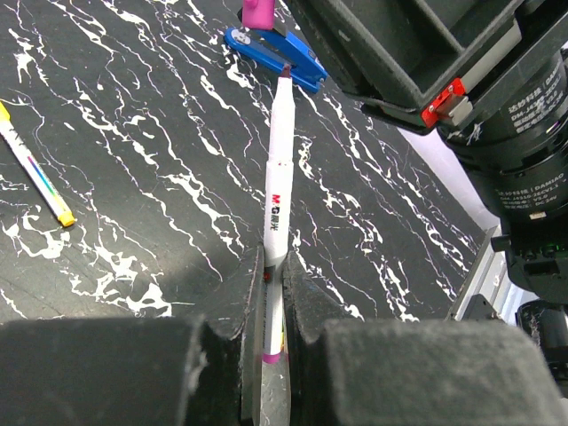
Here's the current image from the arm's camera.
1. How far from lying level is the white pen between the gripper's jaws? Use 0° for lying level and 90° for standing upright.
44°.
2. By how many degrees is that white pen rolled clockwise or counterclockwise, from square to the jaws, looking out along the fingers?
3° clockwise.
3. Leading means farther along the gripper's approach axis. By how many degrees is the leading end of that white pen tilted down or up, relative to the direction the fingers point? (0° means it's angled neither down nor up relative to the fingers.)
61° up.
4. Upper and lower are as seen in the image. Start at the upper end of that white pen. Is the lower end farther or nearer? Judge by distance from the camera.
Farther.
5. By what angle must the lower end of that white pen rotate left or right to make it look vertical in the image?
Turn it 3° right.
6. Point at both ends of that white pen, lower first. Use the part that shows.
271,363 and 284,65
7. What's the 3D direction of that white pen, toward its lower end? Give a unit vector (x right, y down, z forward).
x=-0.05, y=0.93, z=0.36
